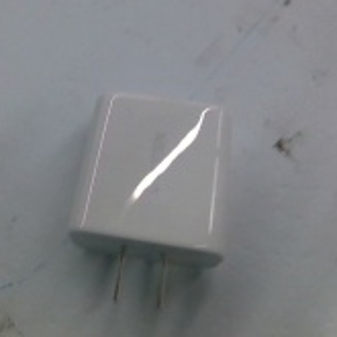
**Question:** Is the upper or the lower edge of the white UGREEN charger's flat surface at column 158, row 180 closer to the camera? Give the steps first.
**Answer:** Normal (right, down, forward): x=0.07, y=-0.36, z=-0.93
Result: the lower edge

